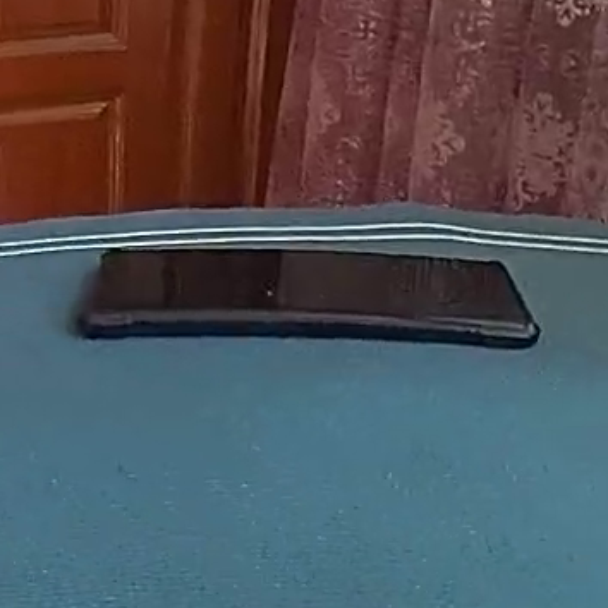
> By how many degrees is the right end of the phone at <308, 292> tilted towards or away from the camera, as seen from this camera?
Away from the camera by 5°
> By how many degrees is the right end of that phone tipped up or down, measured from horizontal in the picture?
Down by 1°
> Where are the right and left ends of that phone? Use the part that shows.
<540, 305> and <76, 296>
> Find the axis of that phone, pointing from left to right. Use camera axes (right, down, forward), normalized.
x=1.00, y=0.03, z=0.08
